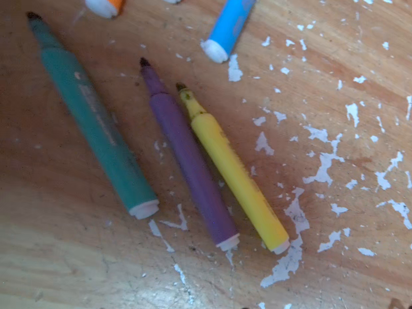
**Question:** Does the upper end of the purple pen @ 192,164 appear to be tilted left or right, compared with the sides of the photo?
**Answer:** Left.

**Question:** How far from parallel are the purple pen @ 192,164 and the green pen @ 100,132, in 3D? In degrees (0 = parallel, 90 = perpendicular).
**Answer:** 3°.

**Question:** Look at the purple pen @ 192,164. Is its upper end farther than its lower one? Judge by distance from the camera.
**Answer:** Yep.

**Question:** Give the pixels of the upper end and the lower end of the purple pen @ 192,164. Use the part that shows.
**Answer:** 144,57 and 229,248

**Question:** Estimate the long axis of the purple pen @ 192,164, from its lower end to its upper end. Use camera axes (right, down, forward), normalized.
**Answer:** (-0.35, -0.89, 0.29)

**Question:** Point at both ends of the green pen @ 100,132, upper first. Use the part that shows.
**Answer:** 36,12 and 146,217

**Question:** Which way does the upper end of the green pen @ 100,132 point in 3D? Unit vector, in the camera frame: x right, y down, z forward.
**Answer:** (-0.41, -0.87, 0.29)

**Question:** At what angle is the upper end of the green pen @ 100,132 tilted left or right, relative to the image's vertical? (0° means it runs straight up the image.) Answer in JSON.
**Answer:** {"direction": "left", "degrees": 28}

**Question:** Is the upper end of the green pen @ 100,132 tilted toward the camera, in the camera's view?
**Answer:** Nope.

